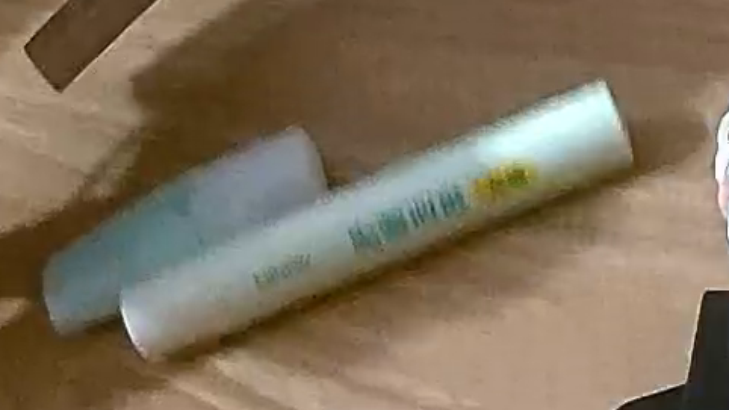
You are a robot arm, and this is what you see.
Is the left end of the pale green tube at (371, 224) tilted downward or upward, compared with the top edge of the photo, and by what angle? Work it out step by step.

Ends: left (128, 333); right (620, 115)
Result: 24° down

